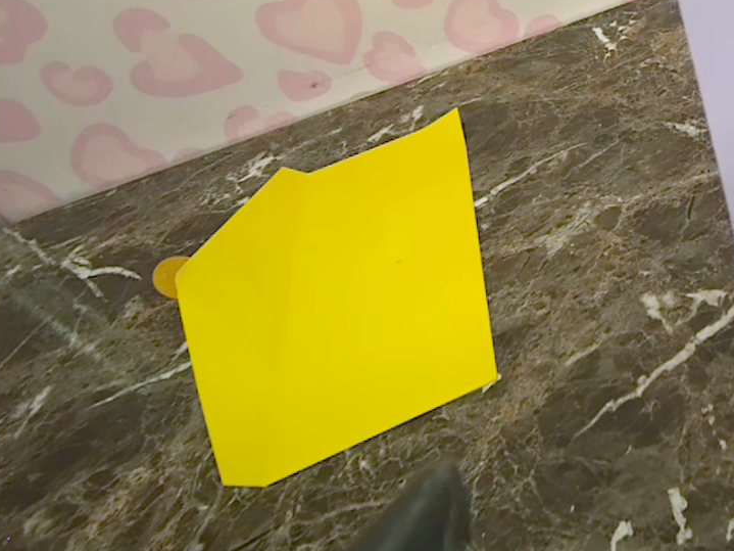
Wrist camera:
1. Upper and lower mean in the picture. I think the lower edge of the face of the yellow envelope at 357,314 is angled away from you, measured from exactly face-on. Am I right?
Nope.
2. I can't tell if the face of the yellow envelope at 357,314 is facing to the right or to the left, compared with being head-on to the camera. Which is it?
Left.
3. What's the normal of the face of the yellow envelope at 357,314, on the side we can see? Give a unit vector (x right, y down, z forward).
(-0.45, -0.61, -0.65)
